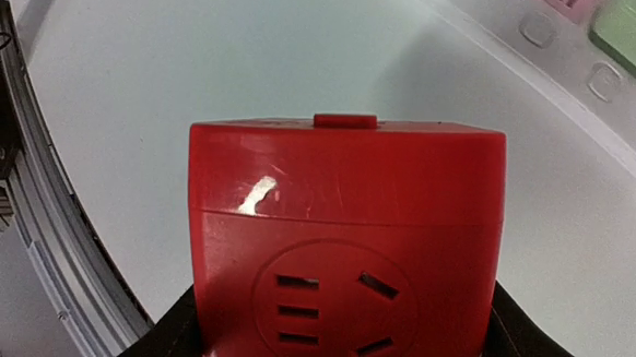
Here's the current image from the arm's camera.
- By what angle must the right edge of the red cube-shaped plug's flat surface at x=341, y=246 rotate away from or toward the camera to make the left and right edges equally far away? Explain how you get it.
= Normal (right, down, forward): [-0.13, 0.19, -0.97]
Result: Turn it away from the camera by 4°
